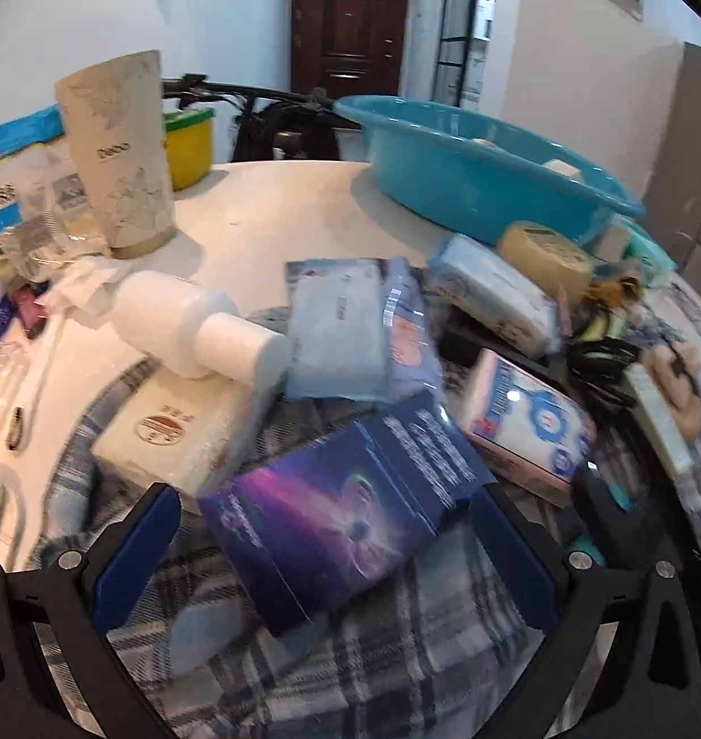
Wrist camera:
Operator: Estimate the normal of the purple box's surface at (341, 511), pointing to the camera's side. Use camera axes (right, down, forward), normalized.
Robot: [0.23, -0.59, -0.78]
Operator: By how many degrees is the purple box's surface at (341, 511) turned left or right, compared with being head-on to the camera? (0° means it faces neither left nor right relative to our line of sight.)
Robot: Right by 12 degrees.
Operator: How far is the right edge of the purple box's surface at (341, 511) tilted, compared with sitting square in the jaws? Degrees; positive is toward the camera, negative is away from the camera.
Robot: -9
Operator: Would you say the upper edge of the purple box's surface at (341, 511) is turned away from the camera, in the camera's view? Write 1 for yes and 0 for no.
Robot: 1
